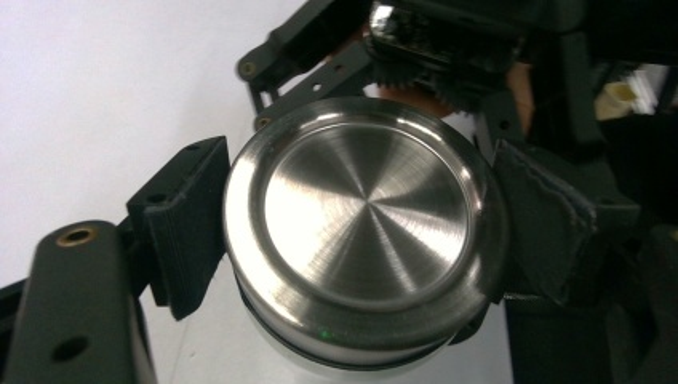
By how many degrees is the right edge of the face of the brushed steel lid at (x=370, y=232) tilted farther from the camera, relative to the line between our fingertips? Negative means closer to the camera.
2
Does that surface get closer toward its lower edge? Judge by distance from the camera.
Yes.
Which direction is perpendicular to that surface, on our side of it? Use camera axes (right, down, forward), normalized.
[0.04, -0.45, -0.89]
